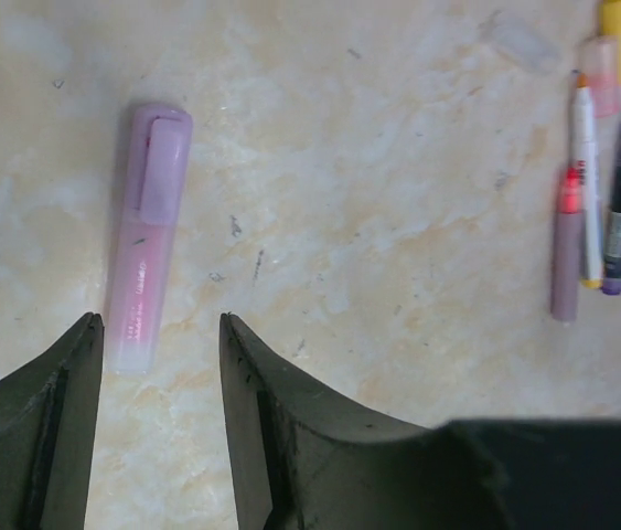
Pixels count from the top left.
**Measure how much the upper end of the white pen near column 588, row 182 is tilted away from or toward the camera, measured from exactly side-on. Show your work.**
Ends: upper column 580, row 73; lower column 597, row 288
Axis, lower to upper (right, down, forward): [-0.29, -0.81, -0.51]
Result: 29° toward the camera

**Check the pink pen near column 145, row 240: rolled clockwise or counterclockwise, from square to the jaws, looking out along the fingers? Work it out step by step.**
Ends: upper column 165, row 105; lower column 126, row 373
Axis, lower to upper (right, down, forward): [0.22, -0.95, -0.22]
Fingers: [-0.19, -0.76, 0.62]
Result: Clockwise

